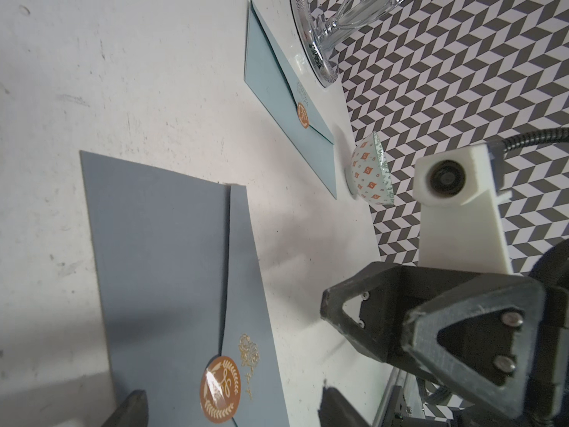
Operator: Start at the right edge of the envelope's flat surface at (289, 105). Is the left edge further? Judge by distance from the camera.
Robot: no
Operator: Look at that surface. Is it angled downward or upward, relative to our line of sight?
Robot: up
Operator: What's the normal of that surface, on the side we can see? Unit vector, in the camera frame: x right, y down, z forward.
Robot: [0.87, -0.24, -0.43]
